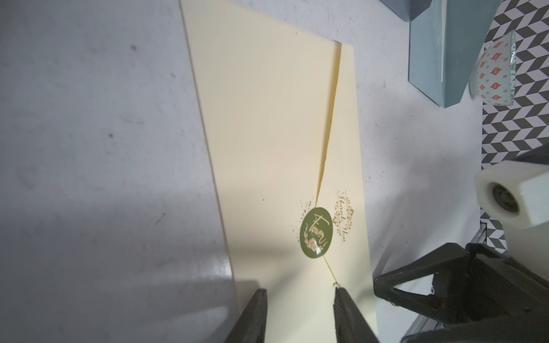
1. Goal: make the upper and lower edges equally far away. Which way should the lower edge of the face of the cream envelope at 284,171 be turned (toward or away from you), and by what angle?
turn it away from me by 2°
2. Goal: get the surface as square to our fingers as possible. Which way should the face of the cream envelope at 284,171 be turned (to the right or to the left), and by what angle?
turn it left by 41°
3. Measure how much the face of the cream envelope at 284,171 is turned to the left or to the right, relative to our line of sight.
right by 36°
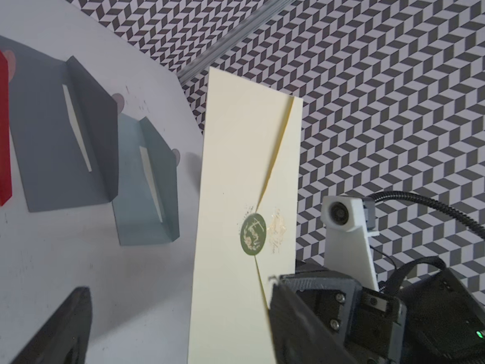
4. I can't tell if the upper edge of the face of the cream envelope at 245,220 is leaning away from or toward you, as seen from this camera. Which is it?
toward
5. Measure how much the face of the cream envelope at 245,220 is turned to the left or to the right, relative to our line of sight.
right by 42°
